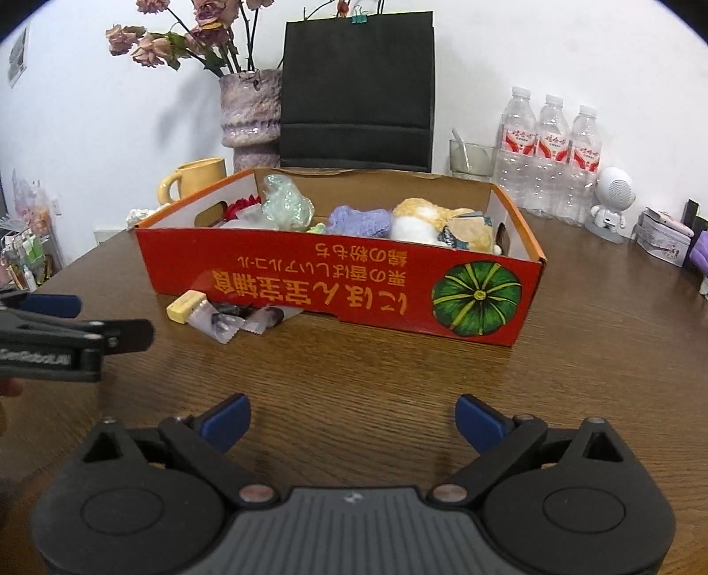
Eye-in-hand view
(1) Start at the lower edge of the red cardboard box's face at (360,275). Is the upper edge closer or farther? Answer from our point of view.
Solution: Closer
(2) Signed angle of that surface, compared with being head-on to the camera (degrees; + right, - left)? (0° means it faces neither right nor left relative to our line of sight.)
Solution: -15
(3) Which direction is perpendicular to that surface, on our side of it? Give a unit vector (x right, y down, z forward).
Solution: x=-0.24, y=0.54, z=-0.81
